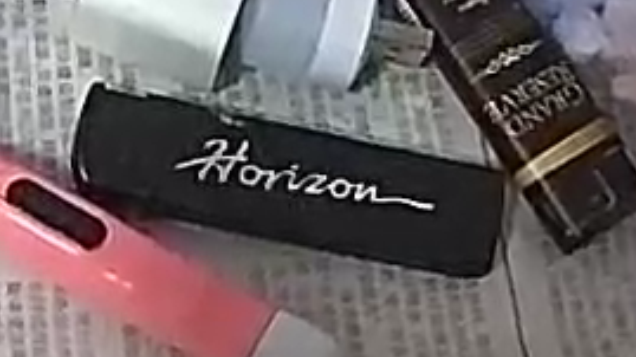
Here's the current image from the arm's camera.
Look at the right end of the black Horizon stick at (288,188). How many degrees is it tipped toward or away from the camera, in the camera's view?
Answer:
away from the camera by 5°
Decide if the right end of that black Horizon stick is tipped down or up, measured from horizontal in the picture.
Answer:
down
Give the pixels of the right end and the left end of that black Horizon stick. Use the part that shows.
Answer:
(506,231) and (71,138)
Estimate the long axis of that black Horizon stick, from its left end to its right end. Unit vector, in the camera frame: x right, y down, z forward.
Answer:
(0.97, 0.22, 0.10)
